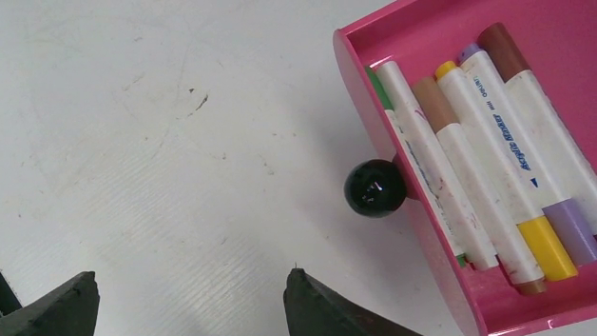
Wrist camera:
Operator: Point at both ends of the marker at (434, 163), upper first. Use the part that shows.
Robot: (383, 64) and (488, 268)
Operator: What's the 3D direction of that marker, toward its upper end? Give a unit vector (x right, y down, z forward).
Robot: (-0.37, -0.87, 0.31)
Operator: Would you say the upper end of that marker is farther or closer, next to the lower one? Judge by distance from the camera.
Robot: Farther
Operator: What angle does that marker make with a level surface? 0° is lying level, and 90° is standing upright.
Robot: 1 degree
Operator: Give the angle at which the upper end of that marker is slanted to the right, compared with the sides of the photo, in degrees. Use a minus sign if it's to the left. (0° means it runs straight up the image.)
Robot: -27
